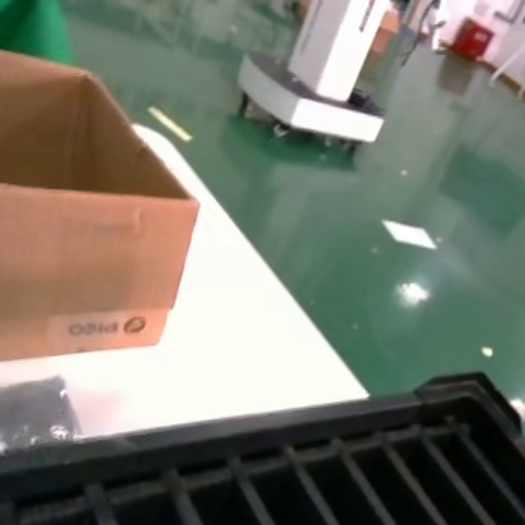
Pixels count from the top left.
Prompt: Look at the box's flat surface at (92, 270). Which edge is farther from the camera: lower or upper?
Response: The lower edge.

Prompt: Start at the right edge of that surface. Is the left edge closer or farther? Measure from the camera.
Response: Closer.

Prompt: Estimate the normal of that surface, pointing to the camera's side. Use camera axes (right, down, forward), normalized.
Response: x=0.45, y=0.60, z=-0.66

